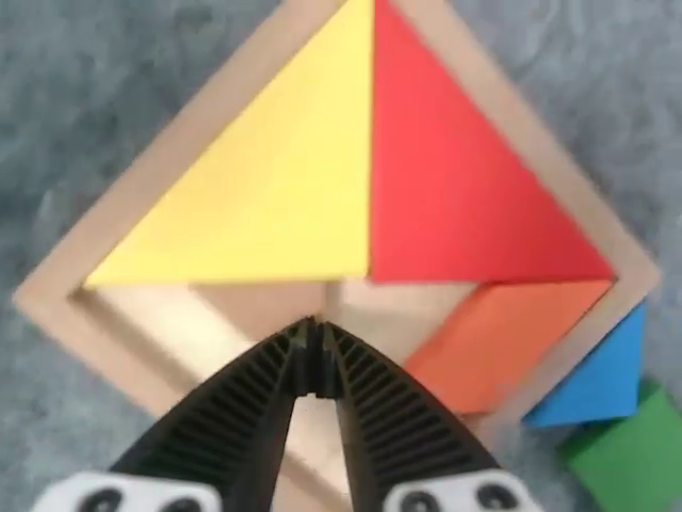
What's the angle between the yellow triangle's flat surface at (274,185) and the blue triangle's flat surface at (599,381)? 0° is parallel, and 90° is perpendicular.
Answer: 2 deg.
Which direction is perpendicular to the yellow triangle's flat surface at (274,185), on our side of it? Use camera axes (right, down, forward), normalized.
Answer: x=0.10, y=0.16, z=-0.98
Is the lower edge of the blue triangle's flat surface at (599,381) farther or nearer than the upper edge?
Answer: Farther.
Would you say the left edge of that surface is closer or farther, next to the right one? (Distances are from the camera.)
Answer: Closer.
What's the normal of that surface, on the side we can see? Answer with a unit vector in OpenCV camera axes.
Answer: x=0.10, y=0.13, z=-0.99
